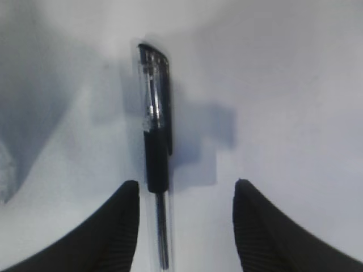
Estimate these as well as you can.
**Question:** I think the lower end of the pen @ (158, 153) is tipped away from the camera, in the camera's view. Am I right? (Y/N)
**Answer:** Y

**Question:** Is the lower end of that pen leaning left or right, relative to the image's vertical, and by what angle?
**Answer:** right by 2 degrees

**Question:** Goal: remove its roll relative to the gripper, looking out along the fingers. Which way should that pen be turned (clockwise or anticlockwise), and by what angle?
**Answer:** turn it clockwise by 1 degree

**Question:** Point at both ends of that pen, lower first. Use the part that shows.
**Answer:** (163, 271) and (154, 43)

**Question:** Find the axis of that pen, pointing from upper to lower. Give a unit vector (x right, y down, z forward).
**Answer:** x=0.01, y=0.94, z=0.33

